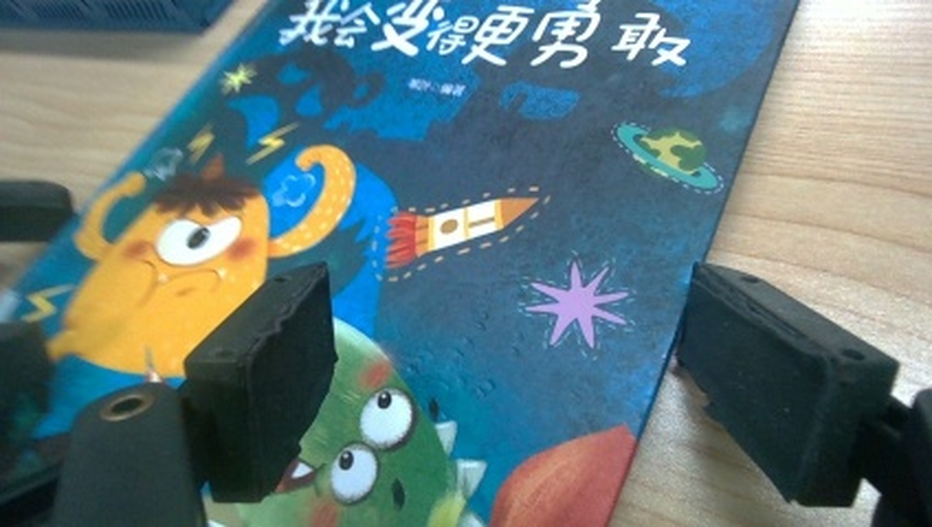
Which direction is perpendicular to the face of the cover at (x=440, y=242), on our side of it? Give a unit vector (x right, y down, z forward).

x=-0.30, y=-0.47, z=-0.83

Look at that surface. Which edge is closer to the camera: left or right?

Right.

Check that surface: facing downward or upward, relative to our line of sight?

Up.

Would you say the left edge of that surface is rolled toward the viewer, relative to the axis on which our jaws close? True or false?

False.

